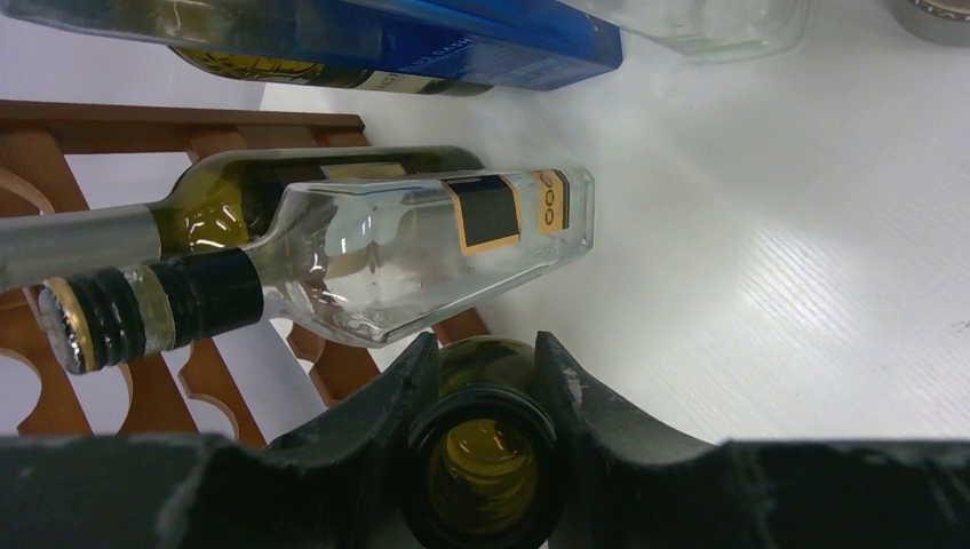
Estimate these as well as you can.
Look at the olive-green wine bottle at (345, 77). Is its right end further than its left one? yes
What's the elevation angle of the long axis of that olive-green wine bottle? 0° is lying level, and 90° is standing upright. 89 deg
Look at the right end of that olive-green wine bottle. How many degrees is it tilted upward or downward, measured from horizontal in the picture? downward by 6 deg
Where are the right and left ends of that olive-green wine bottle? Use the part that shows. (490, 92) and (173, 60)
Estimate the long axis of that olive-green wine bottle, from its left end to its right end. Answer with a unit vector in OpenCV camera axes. [0.62, -0.22, 0.75]
